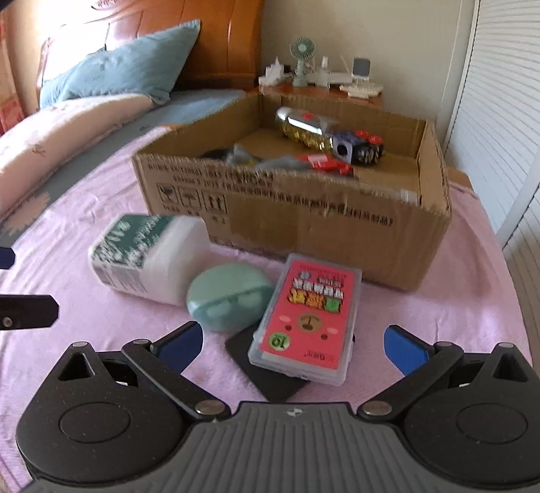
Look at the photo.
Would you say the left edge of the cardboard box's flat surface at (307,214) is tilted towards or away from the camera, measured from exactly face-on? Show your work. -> Normal (right, down, forward): x=-0.39, y=0.63, z=-0.68
Result: away from the camera
